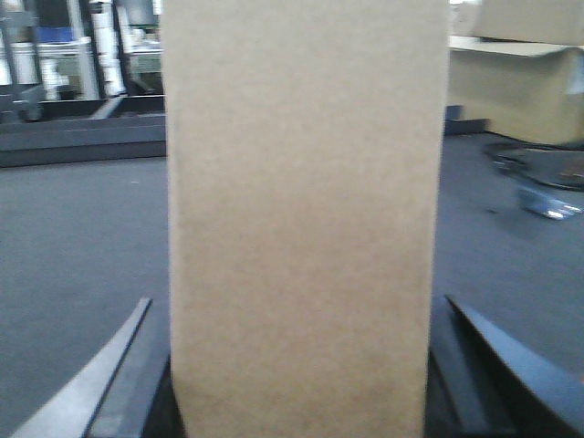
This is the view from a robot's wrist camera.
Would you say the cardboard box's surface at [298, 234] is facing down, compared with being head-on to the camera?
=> Yes
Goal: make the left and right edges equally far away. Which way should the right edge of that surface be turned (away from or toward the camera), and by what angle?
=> Turn it 2° toward the camera
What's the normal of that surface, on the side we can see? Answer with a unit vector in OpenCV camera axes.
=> [0.03, 0.18, -0.98]
